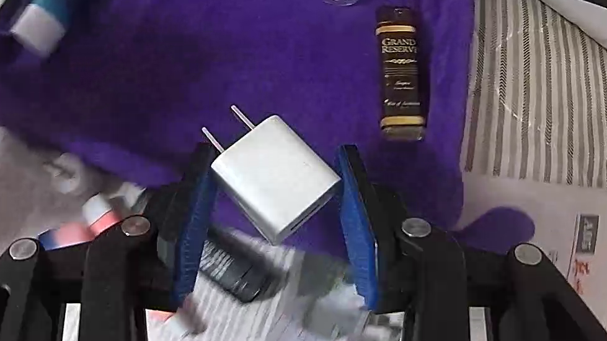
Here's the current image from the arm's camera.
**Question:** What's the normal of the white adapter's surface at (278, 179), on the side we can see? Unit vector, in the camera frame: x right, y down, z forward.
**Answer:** x=0.02, y=-0.24, z=-0.97

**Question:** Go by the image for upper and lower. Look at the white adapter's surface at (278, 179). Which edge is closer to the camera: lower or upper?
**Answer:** lower

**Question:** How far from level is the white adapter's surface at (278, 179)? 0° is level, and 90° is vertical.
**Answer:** 6 degrees

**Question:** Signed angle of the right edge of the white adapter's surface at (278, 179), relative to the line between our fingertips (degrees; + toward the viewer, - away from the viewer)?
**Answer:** 3

